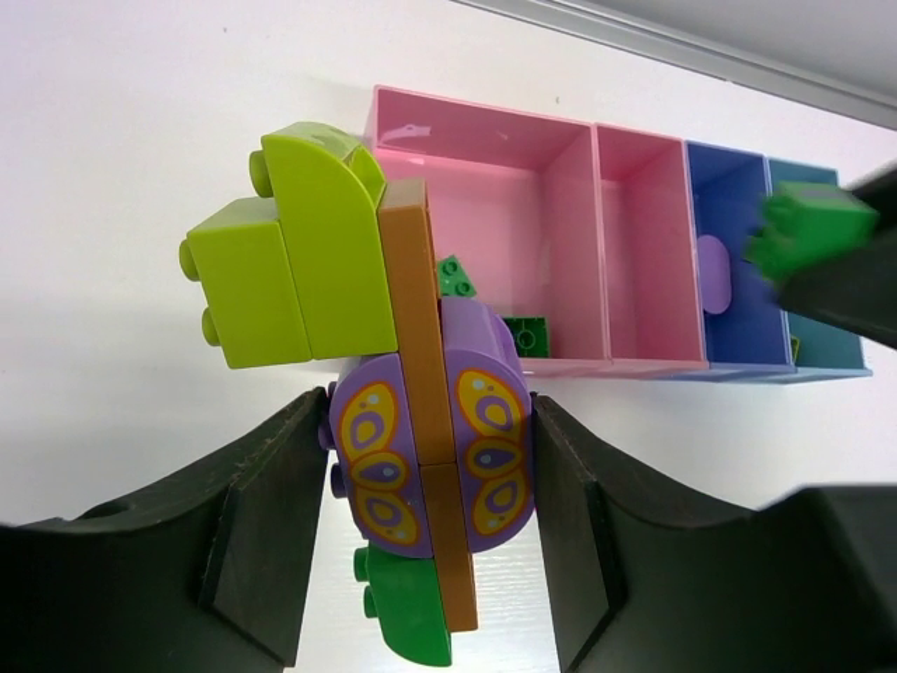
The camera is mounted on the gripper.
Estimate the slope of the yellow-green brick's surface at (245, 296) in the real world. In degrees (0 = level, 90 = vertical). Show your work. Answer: Normal (right, down, forward): [0.01, 0.39, -0.92]
Up: [0.29, -0.20, -0.94]
Result: 38 degrees
